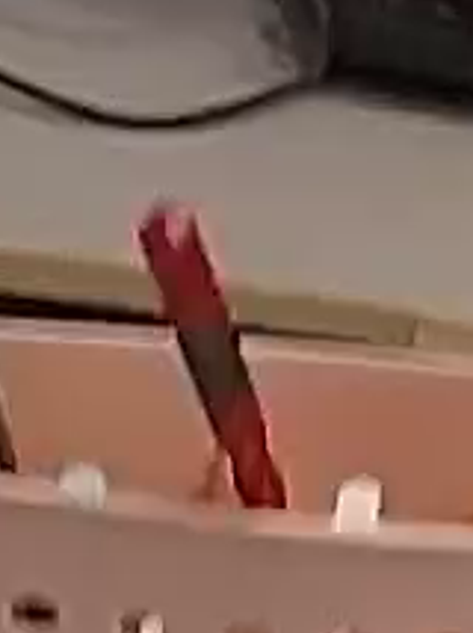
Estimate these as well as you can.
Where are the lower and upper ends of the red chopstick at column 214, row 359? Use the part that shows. column 269, row 512 and column 159, row 206
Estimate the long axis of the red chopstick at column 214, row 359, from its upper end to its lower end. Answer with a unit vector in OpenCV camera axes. x=0.22, y=0.65, z=0.73
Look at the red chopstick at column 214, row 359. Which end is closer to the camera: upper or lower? upper
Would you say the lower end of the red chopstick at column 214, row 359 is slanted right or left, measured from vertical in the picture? right
